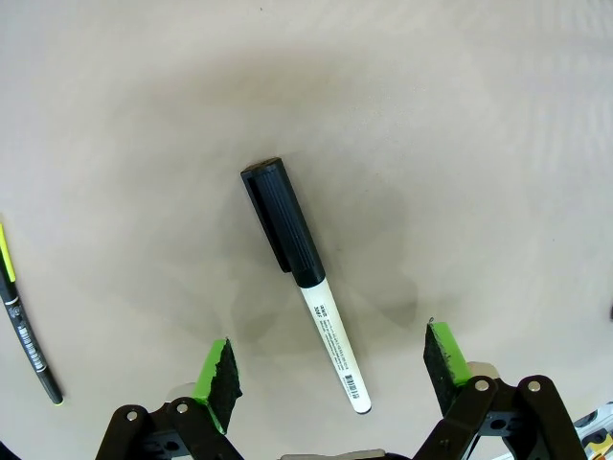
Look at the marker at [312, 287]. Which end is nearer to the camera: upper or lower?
upper
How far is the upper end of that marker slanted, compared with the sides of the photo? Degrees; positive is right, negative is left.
-23
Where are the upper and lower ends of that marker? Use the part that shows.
[259, 162] and [366, 412]
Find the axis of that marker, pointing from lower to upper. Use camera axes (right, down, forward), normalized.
[-0.34, -0.86, -0.38]
